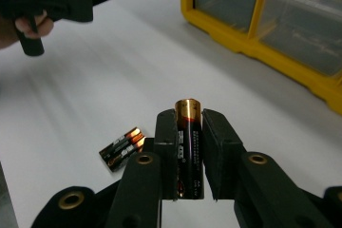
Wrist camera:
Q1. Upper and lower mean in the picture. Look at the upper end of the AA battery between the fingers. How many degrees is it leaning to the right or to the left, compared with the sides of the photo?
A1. 2° to the left.

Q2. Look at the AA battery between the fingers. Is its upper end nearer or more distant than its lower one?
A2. More distant.

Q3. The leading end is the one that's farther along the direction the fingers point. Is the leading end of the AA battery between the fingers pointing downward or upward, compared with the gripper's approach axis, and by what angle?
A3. 50° upward.

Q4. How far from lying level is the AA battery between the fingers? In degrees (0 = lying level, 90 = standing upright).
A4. 15°.

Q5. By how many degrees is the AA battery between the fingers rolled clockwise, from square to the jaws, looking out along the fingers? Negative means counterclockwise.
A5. -1

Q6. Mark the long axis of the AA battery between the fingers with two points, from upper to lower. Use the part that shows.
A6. <187, 99> and <191, 199>

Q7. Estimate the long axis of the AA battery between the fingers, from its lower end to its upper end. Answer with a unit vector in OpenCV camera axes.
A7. (-0.01, -0.93, 0.37)

